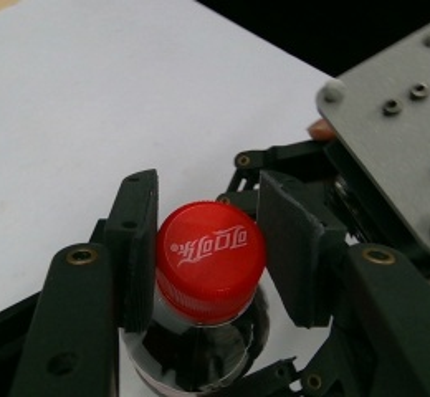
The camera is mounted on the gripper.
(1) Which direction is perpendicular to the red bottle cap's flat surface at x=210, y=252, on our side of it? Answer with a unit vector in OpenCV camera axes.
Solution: x=0.12, y=-0.60, z=-0.79
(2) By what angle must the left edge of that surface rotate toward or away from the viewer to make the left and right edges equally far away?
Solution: Turn it away from the viewer by 7 degrees
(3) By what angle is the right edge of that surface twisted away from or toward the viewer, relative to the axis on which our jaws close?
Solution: Away from the viewer by 3 degrees
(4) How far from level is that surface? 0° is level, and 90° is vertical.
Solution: 9 degrees
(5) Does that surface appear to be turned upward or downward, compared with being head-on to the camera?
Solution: Upward
